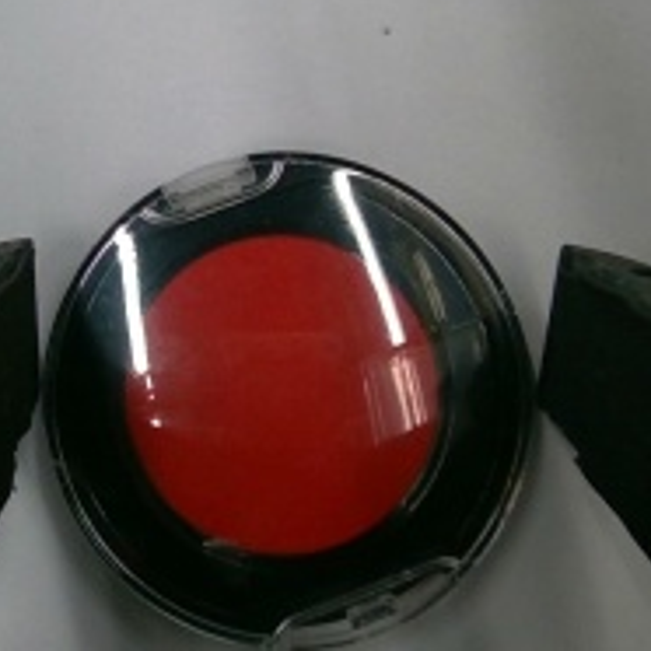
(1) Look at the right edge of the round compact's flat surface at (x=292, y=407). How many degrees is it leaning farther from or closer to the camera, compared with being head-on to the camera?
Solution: 5 degrees farther
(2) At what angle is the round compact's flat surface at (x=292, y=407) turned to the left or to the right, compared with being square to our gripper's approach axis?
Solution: 1 degree left
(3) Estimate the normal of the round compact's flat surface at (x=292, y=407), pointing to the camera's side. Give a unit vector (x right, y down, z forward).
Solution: [0.13, -0.07, -0.99]
